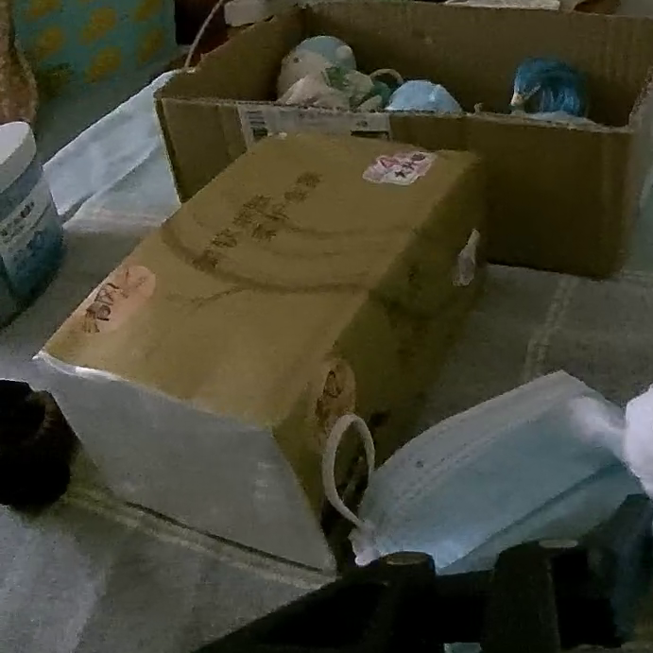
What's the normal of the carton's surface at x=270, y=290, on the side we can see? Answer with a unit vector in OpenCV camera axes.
[-0.20, -0.75, -0.63]
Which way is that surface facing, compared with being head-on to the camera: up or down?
Up
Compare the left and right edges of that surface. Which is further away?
Left
